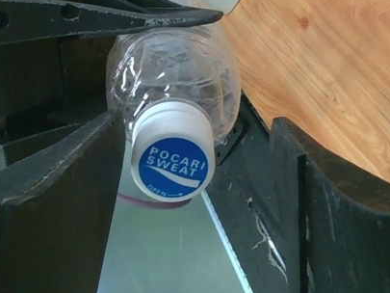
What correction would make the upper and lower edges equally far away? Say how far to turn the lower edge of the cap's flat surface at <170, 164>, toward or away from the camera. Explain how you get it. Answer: Normal (right, down, forward): (0.02, 0.43, -0.90)
Result: turn it 28 degrees toward the camera
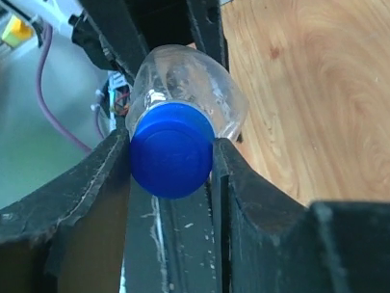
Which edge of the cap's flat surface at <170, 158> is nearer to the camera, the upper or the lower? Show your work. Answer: Normal (right, down, forward): (-0.02, 0.31, -0.95)
Result: the upper edge
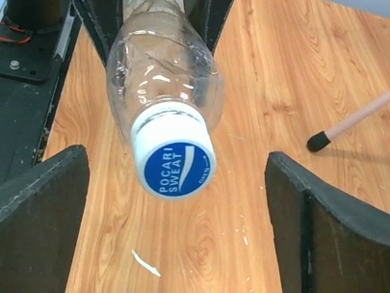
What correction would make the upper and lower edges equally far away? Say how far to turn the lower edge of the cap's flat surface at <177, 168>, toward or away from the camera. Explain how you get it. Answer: Normal (right, down, forward): (0.20, 0.56, -0.80)
Result: turn it 38 degrees toward the camera
